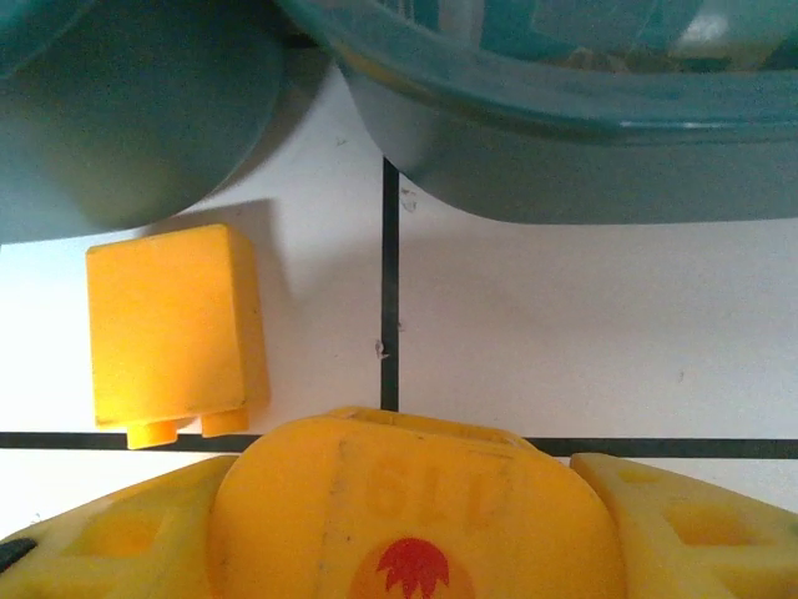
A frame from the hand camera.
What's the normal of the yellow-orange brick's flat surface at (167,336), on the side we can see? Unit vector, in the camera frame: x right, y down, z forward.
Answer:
[-0.07, -0.17, -0.98]
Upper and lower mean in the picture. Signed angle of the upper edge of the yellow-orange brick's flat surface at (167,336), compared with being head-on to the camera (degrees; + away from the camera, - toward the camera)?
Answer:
7
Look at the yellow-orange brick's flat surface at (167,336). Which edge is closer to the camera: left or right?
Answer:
right
